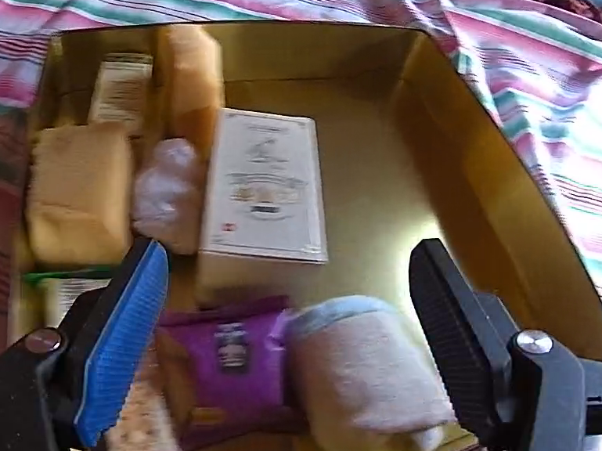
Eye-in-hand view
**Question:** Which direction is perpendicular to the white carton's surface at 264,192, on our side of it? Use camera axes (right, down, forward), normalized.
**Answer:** x=0.19, y=-0.60, z=-0.77

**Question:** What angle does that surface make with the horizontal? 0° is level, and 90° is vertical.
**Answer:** 4 degrees

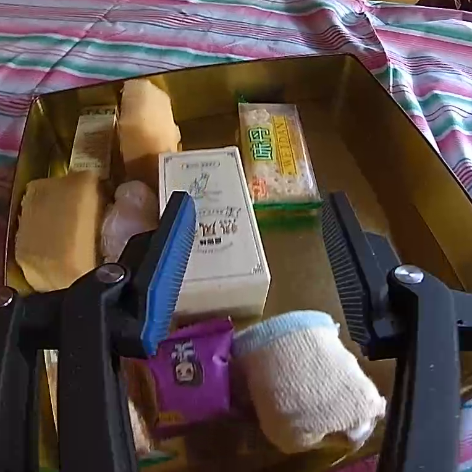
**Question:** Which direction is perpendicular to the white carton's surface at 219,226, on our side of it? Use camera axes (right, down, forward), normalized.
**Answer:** x=0.02, y=-0.54, z=-0.84

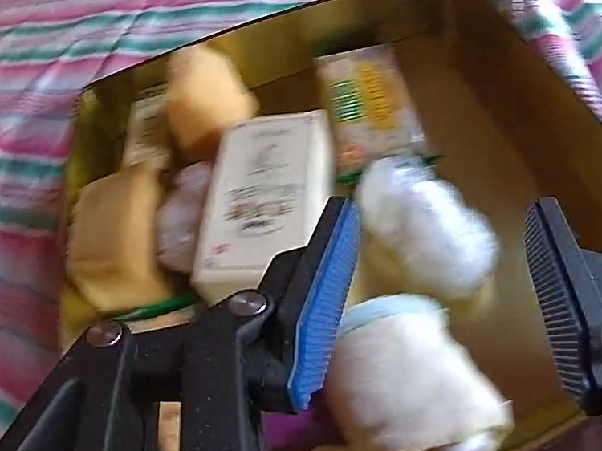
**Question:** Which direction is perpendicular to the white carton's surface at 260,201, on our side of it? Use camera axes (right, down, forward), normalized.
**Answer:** x=-0.24, y=-0.55, z=-0.80

